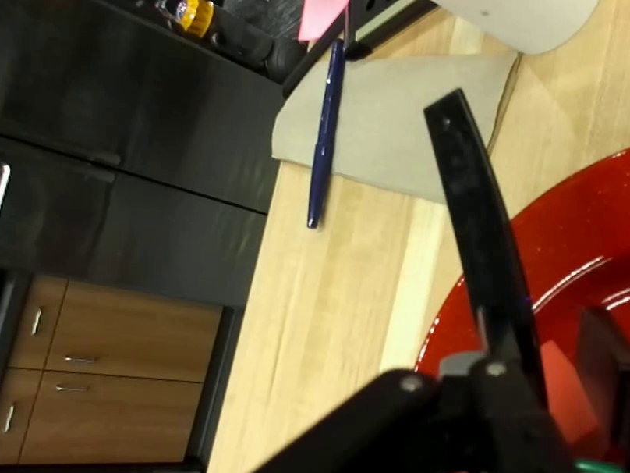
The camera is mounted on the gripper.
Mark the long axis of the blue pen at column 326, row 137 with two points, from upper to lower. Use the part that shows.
column 340, row 39 and column 313, row 228
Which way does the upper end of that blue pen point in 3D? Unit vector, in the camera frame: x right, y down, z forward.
[0.14, -0.96, 0.23]
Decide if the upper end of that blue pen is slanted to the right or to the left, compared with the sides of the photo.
To the right
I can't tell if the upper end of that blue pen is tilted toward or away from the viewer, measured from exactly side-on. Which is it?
Away from the viewer
